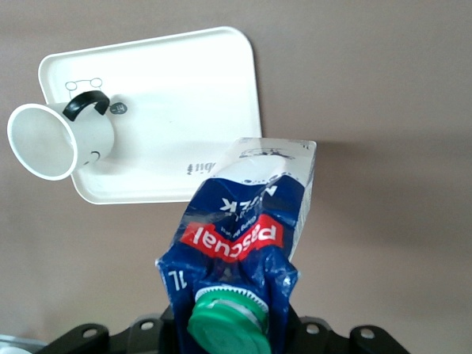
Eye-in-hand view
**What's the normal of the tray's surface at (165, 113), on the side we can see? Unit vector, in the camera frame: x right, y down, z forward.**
[-0.24, 0.31, -0.92]

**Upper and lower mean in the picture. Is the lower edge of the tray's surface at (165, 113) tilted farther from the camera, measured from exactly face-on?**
yes

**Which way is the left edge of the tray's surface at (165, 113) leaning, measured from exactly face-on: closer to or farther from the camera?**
farther from the camera

